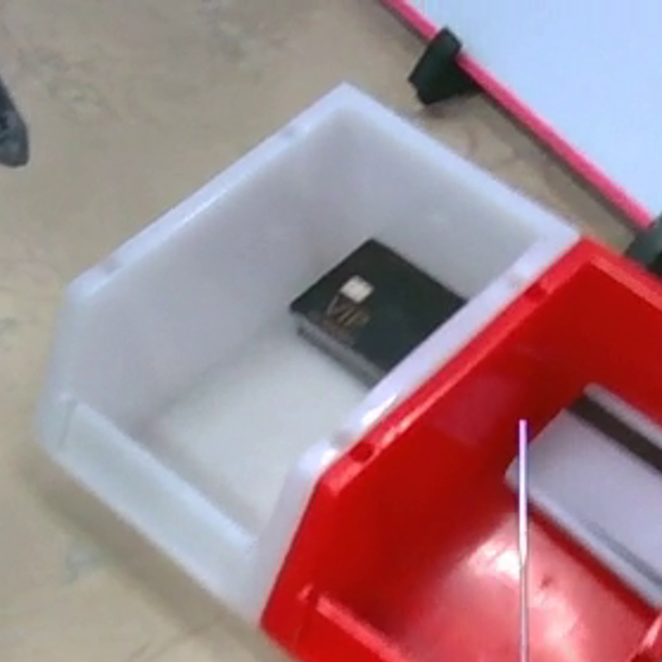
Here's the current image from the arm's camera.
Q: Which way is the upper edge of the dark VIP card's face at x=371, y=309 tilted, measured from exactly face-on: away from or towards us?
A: Away from us
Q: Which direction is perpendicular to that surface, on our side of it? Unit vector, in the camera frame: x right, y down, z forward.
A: [-0.12, -0.61, -0.78]
